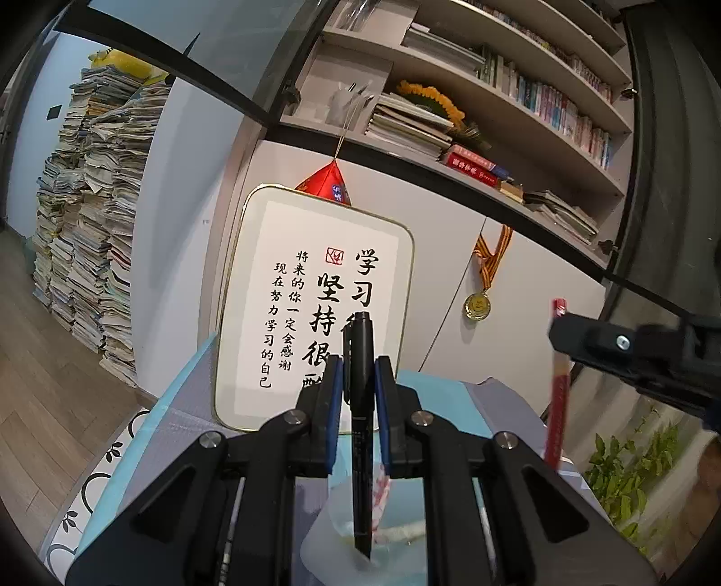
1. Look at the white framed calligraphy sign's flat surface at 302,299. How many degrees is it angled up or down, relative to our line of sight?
0 degrees
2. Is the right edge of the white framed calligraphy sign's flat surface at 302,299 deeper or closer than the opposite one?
deeper
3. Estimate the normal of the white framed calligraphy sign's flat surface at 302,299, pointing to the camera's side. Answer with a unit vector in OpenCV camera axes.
(0.43, -0.03, -0.90)
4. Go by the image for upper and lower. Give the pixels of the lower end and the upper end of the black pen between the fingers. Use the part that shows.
363,558 and 361,311
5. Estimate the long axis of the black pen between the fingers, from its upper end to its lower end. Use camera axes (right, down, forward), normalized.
(0.01, 0.93, -0.38)
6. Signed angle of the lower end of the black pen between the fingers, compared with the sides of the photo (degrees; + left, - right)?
-1
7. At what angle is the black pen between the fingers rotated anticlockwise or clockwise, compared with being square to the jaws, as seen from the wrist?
anticlockwise by 1 degree
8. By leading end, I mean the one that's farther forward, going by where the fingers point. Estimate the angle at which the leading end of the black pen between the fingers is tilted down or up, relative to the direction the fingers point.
up by 53 degrees
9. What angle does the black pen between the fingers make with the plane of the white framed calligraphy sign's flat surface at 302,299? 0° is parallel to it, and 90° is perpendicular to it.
19 degrees
